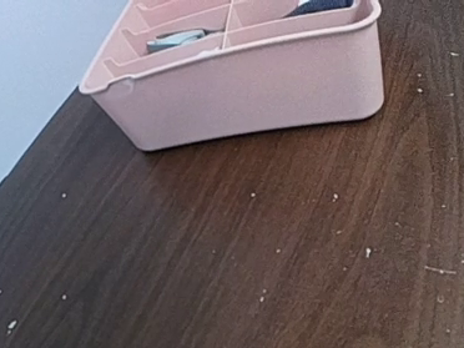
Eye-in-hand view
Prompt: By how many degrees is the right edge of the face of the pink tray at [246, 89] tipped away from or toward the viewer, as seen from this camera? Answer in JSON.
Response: {"direction": "toward", "degrees": 6}

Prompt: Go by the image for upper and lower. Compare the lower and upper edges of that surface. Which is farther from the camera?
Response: the lower edge

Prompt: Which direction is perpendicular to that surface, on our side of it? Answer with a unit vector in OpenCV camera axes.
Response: (-0.12, 0.73, -0.67)

